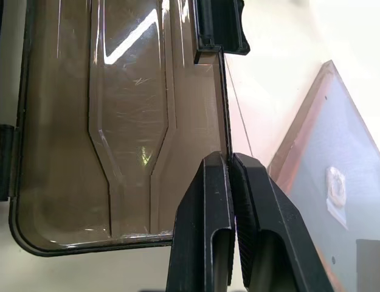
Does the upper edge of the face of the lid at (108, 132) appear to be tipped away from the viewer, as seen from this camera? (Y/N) Y
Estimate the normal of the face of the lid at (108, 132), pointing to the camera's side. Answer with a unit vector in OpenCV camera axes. [0.29, -0.24, -0.93]
